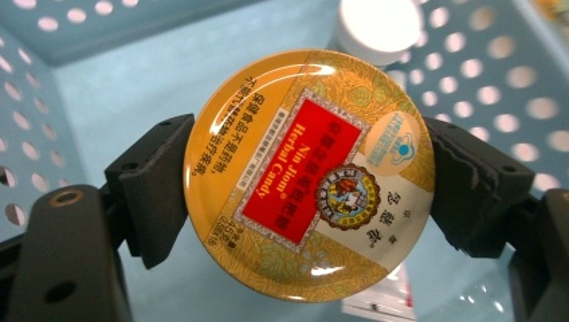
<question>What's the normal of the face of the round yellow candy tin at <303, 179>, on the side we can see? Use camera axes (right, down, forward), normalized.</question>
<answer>[0.02, -0.03, -1.00]</answer>
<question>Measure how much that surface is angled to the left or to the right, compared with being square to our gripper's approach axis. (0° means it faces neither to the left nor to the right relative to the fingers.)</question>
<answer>Right by 1 degree.</answer>
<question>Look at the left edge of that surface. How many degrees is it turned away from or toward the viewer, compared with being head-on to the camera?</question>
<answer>Toward by 5 degrees.</answer>
